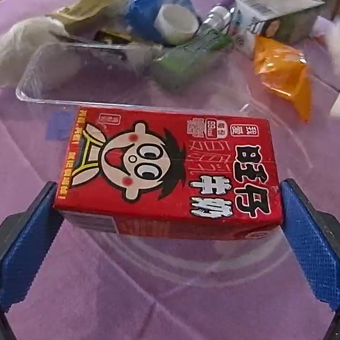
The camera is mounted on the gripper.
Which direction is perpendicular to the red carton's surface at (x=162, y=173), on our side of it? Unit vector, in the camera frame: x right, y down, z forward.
[0.06, -0.46, -0.89]
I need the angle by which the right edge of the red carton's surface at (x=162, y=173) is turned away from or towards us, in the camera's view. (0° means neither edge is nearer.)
Away from us by 2 degrees
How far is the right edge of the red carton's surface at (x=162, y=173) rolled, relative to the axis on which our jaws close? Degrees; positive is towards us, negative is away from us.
-2
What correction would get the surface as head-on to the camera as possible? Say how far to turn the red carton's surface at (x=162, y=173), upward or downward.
Turn it downward by 27 degrees
